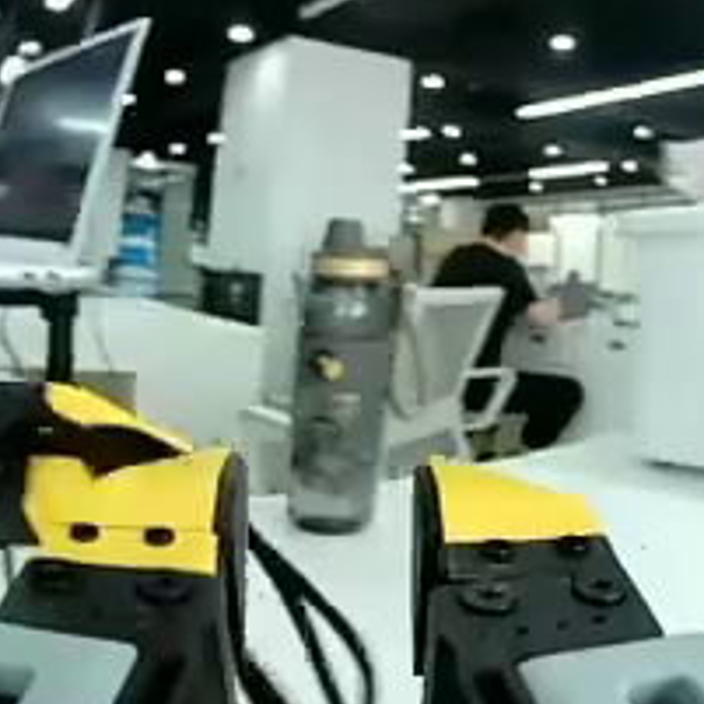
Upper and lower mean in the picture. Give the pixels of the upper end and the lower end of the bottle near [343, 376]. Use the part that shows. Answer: [356, 219] and [330, 532]
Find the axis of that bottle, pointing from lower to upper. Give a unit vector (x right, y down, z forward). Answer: (0.08, -1.00, -0.02)
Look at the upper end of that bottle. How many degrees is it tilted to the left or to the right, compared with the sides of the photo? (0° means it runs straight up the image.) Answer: 5° right
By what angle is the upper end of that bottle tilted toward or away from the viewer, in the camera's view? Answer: 3° toward
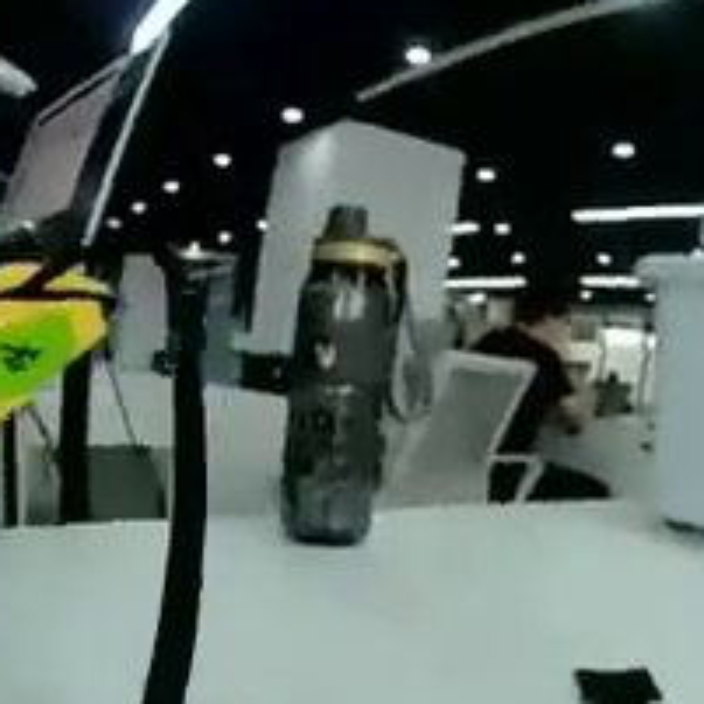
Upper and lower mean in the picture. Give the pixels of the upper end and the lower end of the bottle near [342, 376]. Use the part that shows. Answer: [365, 211] and [327, 543]
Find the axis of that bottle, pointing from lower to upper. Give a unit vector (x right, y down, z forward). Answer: (0.11, -0.99, 0.10)
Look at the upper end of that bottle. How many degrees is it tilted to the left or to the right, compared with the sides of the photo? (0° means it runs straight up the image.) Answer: 7° right
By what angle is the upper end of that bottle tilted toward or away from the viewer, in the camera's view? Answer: 4° away
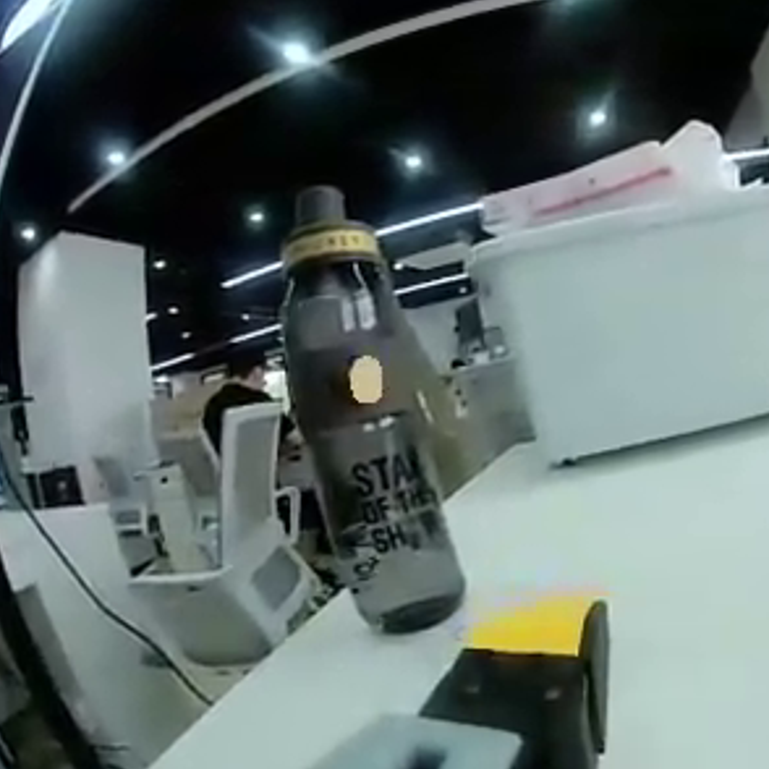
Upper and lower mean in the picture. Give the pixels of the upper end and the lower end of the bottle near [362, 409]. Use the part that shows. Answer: [327, 185] and [436, 623]
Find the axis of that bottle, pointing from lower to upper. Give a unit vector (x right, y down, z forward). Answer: (-0.24, -0.97, 0.10)
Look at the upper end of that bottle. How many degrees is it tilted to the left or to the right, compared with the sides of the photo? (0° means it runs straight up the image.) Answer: 14° left
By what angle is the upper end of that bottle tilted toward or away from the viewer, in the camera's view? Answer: 5° away
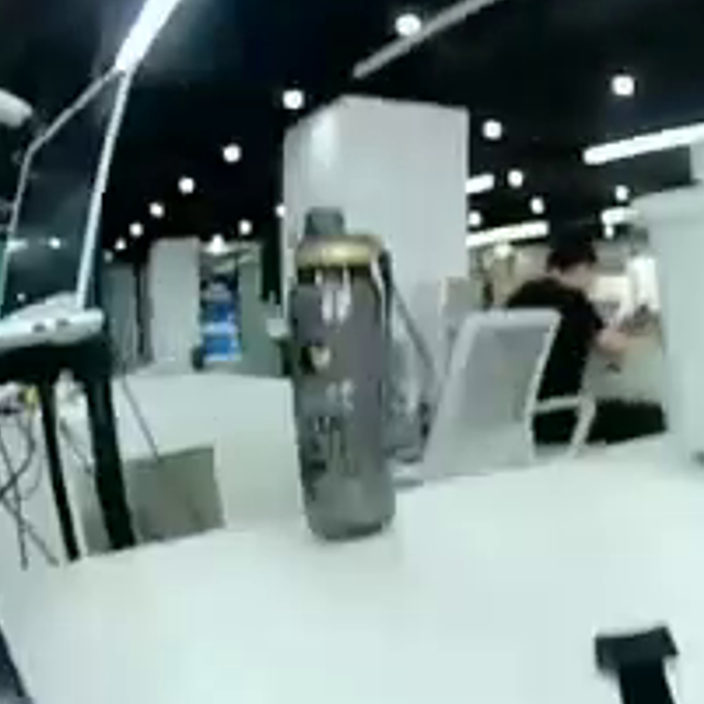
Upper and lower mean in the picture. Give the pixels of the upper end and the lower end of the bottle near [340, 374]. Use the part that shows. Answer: [340, 210] and [350, 538]
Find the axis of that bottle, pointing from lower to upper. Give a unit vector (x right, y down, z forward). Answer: (-0.03, -1.00, 0.06)
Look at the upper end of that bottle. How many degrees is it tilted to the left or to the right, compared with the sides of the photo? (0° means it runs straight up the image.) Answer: 2° left
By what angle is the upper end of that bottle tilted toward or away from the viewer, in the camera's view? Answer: 2° away
